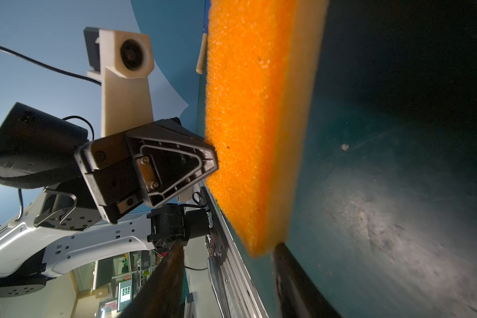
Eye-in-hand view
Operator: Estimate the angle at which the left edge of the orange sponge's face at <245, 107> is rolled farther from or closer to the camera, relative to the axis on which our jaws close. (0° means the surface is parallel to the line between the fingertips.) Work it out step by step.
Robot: Normal (right, down, forward): [-0.82, 0.16, -0.55]
Line between the fingertips: [1.00, -0.01, 0.09]
Result: 60° farther
